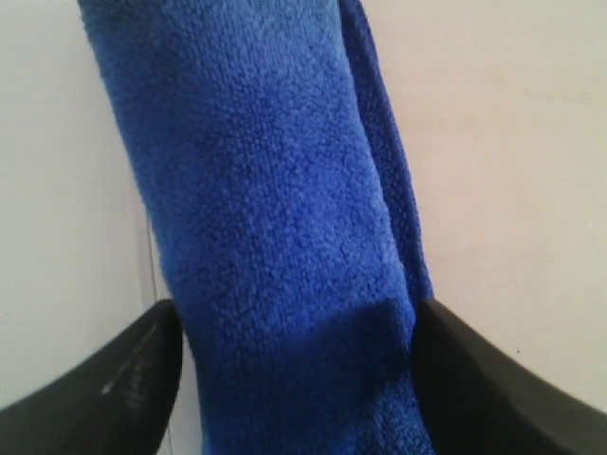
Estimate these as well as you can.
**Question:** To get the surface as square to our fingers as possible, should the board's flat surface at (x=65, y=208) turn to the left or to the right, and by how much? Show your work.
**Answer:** Normal (right, down, forward): (0.10, 0.02, -0.99)
Fingers: (-0.01, -0.39, 0.92)
Result: turn it left by 5°

